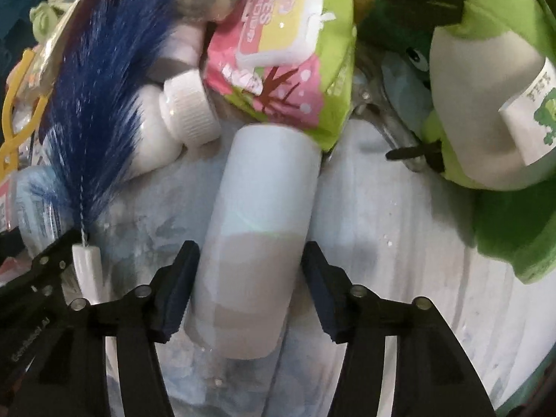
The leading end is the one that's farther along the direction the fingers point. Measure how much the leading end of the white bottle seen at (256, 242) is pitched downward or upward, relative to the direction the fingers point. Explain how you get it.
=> Ends: upper (281, 125); lower (227, 357)
Axis, lower to upper (right, down, forward): [0.20, -0.96, 0.18]
Fingers: [-0.11, -0.35, 0.93]
Result: 61° up
